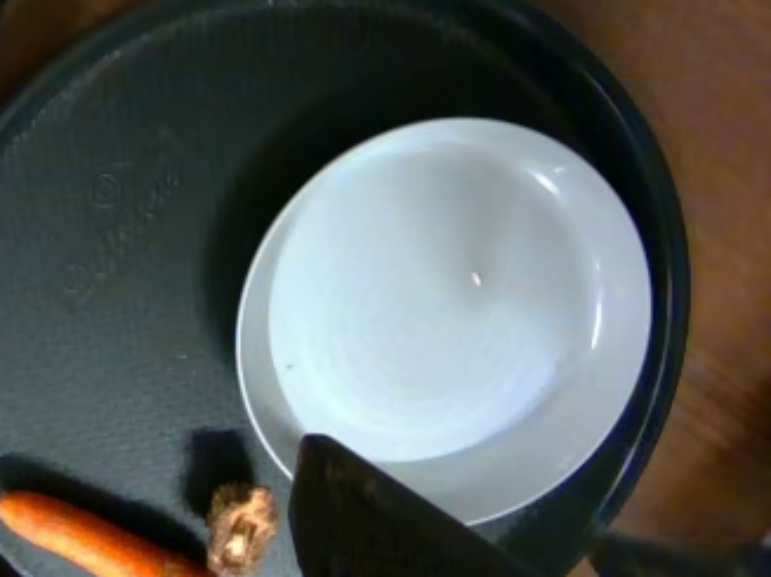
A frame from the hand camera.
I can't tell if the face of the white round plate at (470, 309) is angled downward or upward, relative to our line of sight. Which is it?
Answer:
Downward.
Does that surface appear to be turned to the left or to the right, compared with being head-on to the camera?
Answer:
To the right.
